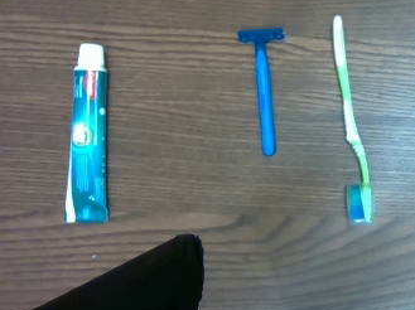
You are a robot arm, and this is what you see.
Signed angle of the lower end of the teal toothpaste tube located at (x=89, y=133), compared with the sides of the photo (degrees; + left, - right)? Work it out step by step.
Ends: lower (x=86, y=223); upper (x=91, y=44)
Result: 2

